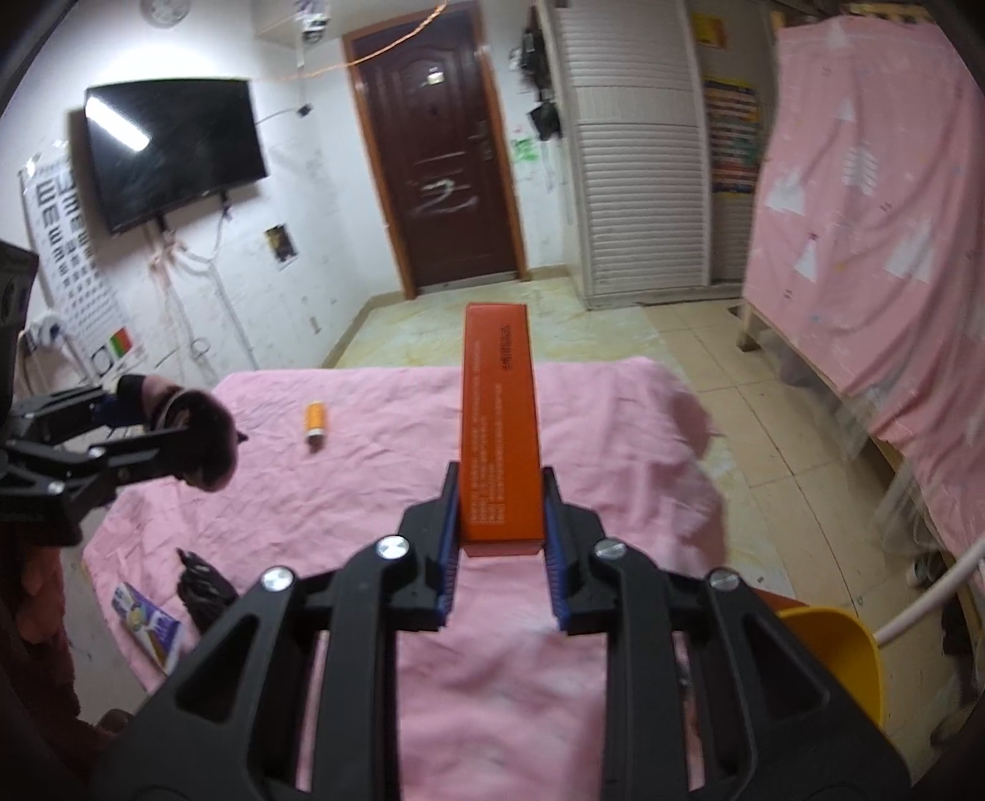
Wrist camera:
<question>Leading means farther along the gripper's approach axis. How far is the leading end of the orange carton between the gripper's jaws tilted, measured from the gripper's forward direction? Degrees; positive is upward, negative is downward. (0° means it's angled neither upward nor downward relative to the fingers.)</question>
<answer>40</answer>
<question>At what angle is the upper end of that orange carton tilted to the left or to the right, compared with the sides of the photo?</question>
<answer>1 degree left.</answer>
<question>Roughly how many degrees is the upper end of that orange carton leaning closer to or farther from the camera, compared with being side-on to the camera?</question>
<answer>32 degrees farther.</answer>
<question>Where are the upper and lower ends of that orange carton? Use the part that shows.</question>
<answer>(497, 303) and (503, 555)</answer>
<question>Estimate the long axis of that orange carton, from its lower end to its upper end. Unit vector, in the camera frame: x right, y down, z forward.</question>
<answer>[-0.01, -0.84, 0.54]</answer>
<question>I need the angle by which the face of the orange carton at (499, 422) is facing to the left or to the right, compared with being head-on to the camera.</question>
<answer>1 degree right.</answer>
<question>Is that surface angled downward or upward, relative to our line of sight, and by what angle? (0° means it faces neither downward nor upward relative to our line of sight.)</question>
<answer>29 degrees up.</answer>
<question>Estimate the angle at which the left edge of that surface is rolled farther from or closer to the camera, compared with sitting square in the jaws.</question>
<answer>0 degrees.</answer>
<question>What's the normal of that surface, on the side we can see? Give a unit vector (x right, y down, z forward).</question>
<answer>[0.00, -0.54, -0.84]</answer>
